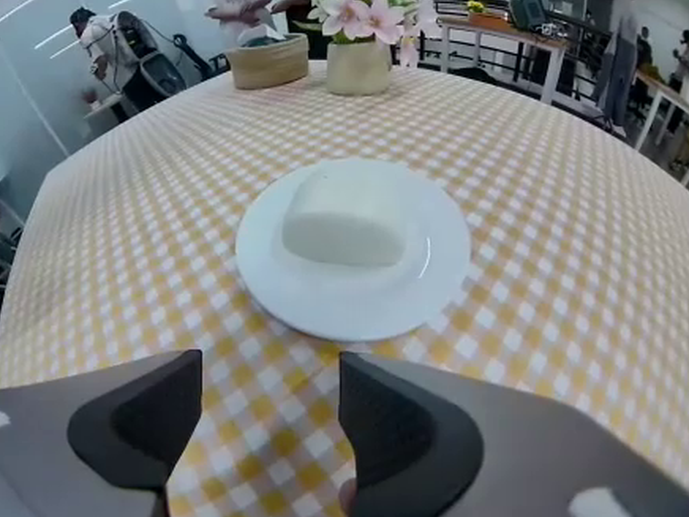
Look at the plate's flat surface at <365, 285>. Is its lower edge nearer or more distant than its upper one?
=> Nearer.
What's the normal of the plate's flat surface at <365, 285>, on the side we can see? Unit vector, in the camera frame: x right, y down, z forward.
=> x=0.02, y=-0.51, z=-0.86
